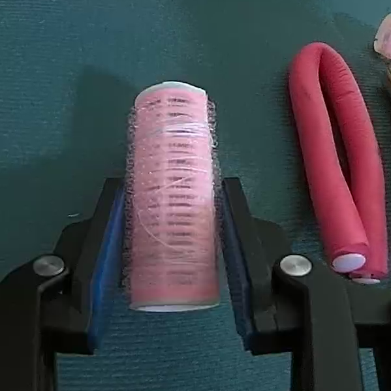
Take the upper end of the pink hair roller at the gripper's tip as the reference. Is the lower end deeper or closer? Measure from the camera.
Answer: Closer.
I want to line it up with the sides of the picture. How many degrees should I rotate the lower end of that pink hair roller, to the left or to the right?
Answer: Turn it left by 2°.
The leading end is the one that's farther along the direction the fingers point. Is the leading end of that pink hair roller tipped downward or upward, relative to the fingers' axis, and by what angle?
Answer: Up by 42°.
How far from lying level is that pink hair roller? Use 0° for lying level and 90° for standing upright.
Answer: 6°.
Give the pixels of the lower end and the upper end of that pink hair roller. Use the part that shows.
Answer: (174, 311) and (167, 81)
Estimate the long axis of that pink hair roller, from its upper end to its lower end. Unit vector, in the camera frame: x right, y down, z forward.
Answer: [0.05, 0.96, -0.29]
